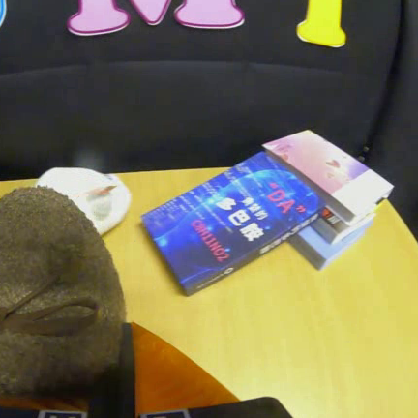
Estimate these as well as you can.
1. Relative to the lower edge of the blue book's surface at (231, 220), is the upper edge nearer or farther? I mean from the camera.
farther
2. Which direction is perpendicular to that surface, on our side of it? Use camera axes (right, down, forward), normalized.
[-0.11, -0.60, -0.79]
